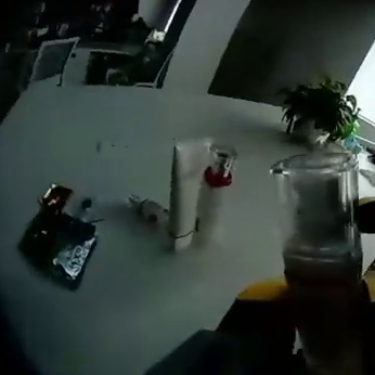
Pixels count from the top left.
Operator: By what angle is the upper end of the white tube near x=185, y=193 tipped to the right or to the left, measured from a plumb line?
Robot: to the left by 1°
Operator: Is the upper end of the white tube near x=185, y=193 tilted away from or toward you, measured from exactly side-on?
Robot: toward me
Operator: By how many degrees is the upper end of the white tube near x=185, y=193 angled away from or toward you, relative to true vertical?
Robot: away from me by 2°
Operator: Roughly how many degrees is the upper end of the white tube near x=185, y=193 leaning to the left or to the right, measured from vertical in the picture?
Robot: to the right by 7°
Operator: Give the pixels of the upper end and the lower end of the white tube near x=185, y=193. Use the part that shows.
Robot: x=196, y=135 and x=180, y=251
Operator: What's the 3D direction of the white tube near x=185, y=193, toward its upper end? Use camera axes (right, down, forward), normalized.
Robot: (0.14, -0.83, -0.55)
